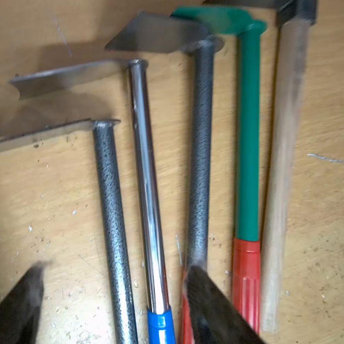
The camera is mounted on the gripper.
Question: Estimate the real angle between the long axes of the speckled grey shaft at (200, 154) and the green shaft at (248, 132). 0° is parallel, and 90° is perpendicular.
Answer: 1°.

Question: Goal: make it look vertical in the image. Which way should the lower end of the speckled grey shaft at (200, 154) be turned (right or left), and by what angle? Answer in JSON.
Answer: {"turn": "right", "degrees": 2}

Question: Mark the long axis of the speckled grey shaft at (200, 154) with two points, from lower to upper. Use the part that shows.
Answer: (195, 270) and (205, 41)

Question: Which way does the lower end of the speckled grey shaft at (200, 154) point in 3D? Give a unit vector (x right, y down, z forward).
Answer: [-0.06, 0.99, 0.09]

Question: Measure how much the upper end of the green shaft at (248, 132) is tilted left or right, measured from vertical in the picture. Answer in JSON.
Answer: {"direction": "right", "degrees": 1}

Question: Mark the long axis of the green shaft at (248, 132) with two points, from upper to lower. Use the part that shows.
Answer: (250, 21) and (246, 240)

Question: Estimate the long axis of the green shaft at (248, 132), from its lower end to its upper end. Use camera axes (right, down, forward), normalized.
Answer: [0.04, -1.00, -0.06]

